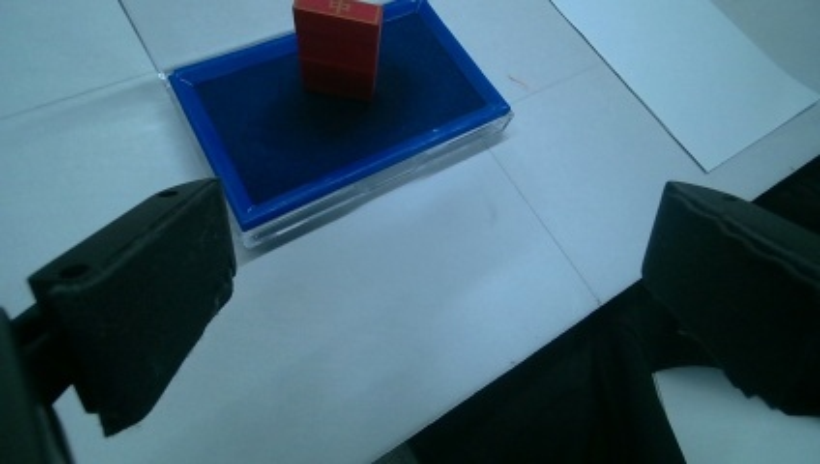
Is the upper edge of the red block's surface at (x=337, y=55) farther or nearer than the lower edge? Nearer
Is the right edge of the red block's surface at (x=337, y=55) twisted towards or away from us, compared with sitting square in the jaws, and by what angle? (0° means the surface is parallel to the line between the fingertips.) 7° towards
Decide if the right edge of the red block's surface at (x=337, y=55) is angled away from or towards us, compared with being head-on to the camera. Towards
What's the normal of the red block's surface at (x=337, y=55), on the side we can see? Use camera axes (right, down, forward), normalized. (-0.12, 0.91, -0.39)
